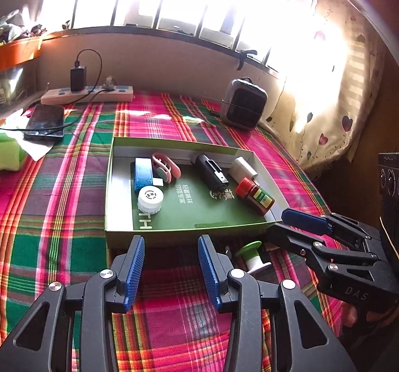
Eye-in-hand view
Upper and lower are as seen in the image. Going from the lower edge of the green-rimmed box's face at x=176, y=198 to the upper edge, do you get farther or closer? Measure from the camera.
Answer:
farther
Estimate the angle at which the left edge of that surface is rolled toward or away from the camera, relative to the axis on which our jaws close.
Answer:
12 deg toward
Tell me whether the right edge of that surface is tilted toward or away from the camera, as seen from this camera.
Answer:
away
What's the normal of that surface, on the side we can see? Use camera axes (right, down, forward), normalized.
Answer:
[0.34, -0.68, -0.65]
